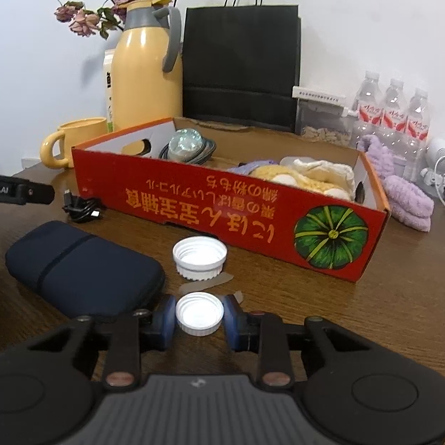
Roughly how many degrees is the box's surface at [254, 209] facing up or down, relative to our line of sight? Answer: 27 degrees down
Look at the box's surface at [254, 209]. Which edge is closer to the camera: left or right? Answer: Right
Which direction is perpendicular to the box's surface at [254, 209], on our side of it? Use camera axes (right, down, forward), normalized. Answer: (-0.39, 0.48, -0.79)
